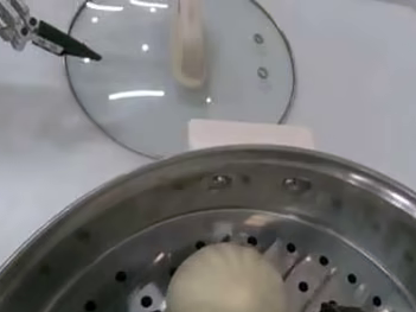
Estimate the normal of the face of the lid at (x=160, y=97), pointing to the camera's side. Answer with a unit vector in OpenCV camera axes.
(0.11, -0.46, -0.88)
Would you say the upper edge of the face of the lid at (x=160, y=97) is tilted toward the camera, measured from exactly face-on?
no
